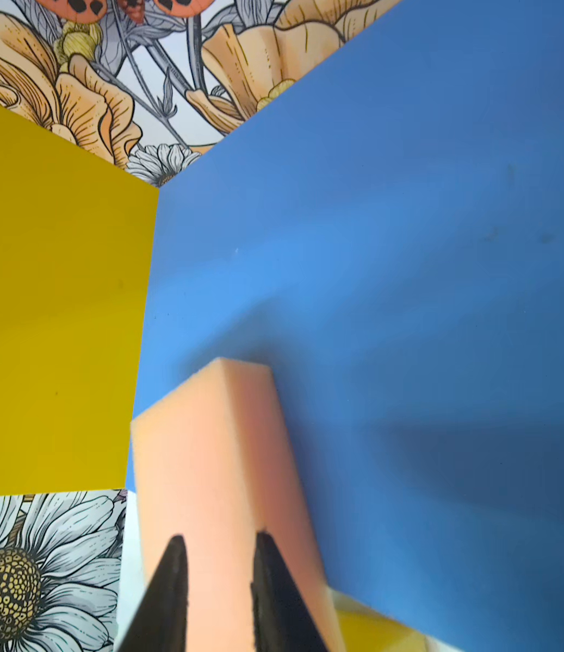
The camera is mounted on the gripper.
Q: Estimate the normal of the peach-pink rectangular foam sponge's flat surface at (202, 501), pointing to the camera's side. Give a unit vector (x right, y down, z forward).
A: [-0.65, -0.18, -0.74]
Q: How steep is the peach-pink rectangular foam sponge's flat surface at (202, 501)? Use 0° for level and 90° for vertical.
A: 1 deg
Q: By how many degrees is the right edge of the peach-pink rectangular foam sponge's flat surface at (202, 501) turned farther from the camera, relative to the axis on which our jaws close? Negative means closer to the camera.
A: -51
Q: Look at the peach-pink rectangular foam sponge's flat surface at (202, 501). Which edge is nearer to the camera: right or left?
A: right
